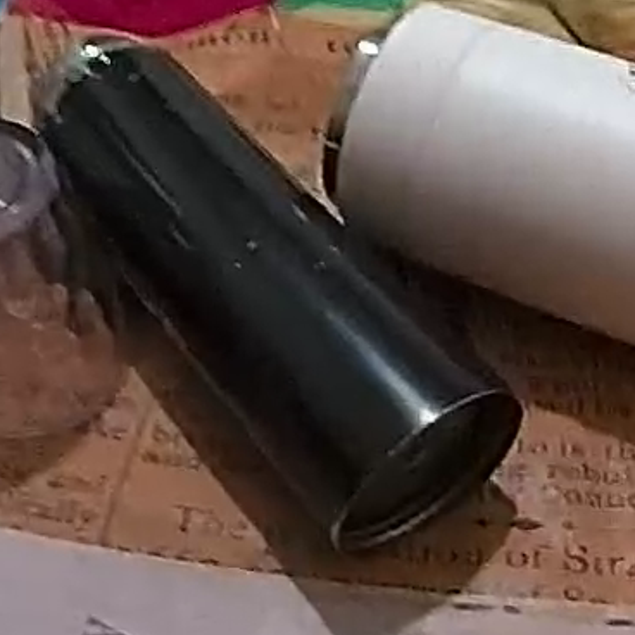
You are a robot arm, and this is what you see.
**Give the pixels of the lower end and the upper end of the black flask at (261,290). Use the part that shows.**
(453,513) and (74,61)

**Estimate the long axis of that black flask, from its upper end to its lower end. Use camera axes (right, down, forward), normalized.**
[0.56, 0.65, -0.52]

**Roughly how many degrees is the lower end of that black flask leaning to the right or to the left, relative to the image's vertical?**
40 degrees right.

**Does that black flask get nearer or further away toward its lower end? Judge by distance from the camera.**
Nearer.

